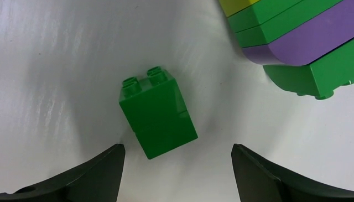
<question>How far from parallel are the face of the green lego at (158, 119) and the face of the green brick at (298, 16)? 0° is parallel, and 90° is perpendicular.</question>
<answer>5°</answer>
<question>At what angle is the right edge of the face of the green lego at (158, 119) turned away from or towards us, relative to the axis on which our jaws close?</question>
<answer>11° away</answer>
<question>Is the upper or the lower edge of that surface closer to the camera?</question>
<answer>upper</answer>
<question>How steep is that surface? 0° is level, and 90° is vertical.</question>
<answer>2°</answer>
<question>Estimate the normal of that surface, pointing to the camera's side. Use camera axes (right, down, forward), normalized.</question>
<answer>x=0.18, y=0.25, z=-0.95</answer>
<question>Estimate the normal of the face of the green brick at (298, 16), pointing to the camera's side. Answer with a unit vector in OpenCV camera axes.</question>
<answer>x=0.14, y=0.18, z=-0.97</answer>
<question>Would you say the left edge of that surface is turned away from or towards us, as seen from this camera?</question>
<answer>towards</answer>
